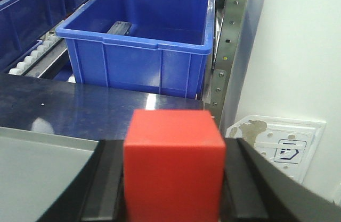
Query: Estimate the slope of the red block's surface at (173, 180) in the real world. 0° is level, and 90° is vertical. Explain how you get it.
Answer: Normal (right, down, forward): (0.07, 0.49, -0.87)
Up: (0.07, -0.82, -0.57)
Result: 84 degrees
